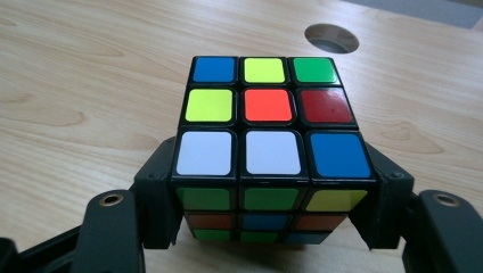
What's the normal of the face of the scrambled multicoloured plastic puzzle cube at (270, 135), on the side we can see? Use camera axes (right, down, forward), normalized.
(0.01, -0.58, -0.81)
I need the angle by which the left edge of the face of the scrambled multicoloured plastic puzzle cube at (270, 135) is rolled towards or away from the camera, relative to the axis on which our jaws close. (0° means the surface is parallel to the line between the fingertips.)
0 degrees
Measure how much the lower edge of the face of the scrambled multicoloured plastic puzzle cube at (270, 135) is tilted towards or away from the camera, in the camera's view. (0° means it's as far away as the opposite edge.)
towards the camera by 36 degrees
